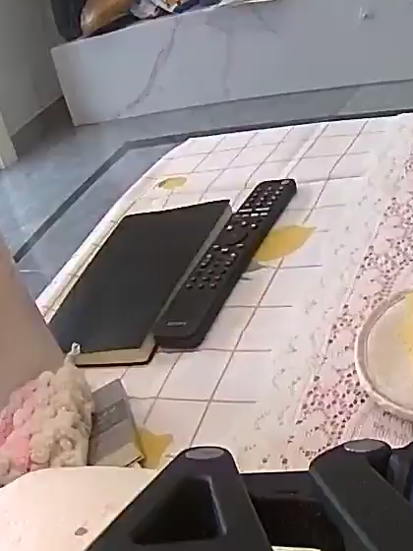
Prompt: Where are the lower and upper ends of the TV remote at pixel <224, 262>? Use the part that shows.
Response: <167, 353> and <285, 174>

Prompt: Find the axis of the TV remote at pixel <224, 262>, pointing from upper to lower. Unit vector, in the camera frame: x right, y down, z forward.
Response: x=-0.44, y=0.60, z=-0.66

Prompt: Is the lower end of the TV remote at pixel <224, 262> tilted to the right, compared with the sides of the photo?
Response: no

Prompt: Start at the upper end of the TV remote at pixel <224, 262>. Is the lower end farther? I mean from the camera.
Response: no

